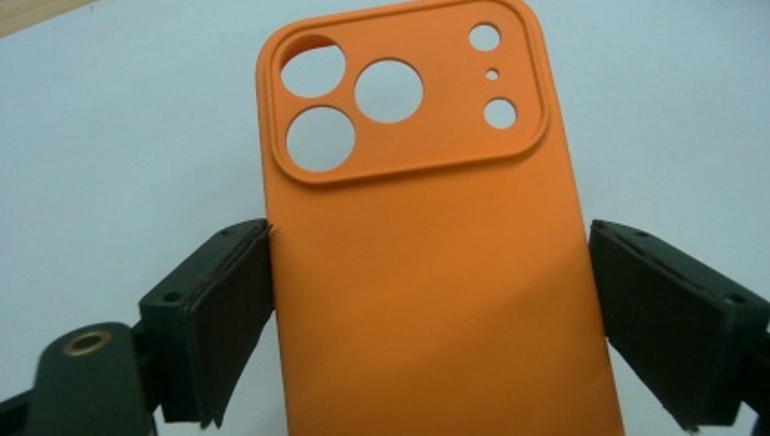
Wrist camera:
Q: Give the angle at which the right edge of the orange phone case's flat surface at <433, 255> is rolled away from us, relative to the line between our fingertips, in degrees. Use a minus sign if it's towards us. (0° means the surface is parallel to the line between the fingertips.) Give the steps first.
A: Normal (right, down, forward): [-0.06, -0.09, -0.99]
Line between the fingertips: [1.00, 0.00, 0.00]
Result: -3
